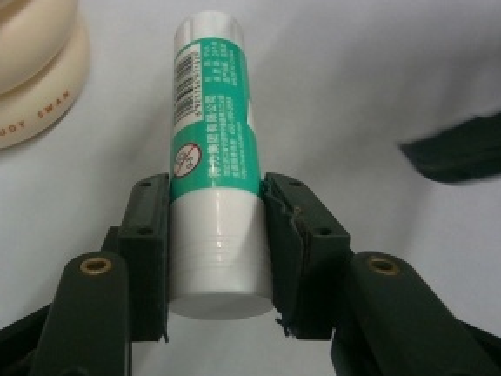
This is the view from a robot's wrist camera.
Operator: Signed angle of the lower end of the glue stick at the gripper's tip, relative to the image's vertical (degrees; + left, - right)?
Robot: -2
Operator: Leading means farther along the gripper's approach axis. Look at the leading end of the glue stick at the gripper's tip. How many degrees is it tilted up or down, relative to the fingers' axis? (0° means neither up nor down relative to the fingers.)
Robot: Up by 45°
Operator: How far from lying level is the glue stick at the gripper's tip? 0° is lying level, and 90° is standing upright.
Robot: 5°
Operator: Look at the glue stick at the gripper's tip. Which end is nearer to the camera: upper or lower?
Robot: Lower
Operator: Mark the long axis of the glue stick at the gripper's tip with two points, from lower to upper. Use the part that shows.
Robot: (218, 319) and (209, 12)
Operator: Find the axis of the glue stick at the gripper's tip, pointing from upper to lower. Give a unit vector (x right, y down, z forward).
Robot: x=0.07, y=0.88, z=-0.47
